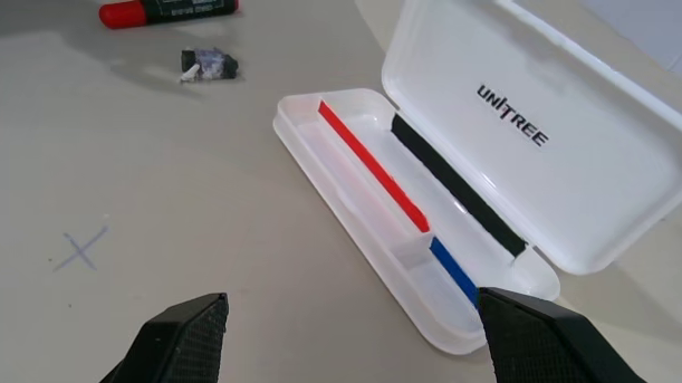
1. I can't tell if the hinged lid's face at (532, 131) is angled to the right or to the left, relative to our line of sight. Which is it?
left
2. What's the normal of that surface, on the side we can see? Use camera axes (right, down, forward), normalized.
x=-0.82, y=0.20, z=-0.53
